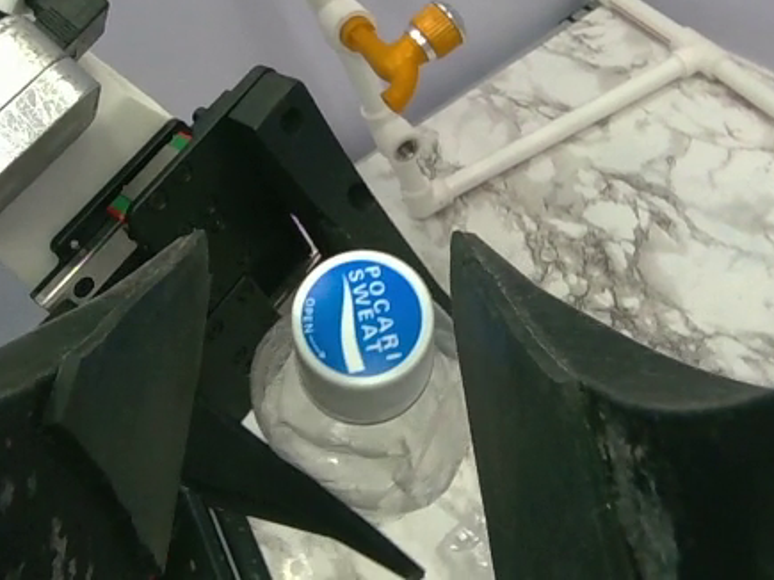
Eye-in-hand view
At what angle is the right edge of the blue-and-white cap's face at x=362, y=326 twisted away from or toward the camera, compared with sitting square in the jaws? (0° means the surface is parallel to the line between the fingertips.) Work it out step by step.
Normal (right, down, forward): x=0.06, y=-0.27, z=-0.96
Line between the fingertips: x=1.00, y=-0.02, z=0.03
Result: 2 degrees away.
